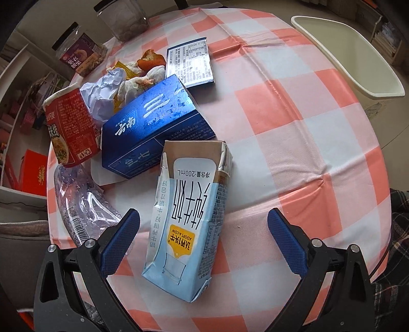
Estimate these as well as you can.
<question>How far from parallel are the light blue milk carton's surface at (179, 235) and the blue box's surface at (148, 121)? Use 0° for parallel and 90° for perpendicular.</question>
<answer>9 deg</answer>
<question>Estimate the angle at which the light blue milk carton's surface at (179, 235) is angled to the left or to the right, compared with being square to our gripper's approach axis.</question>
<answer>30 deg to the left</answer>
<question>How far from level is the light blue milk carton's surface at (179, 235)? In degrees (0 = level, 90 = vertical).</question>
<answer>11 deg</answer>
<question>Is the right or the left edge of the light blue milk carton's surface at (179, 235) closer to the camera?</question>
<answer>the right edge</answer>
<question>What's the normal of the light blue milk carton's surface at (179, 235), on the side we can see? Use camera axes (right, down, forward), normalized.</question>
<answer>(-0.44, -0.26, -0.86)</answer>
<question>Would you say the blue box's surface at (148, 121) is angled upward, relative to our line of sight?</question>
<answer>yes</answer>
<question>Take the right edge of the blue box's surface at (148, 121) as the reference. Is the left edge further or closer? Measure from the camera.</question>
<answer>further</answer>
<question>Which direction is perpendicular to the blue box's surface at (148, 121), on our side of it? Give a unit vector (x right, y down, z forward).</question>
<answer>(-0.29, -0.23, -0.93)</answer>
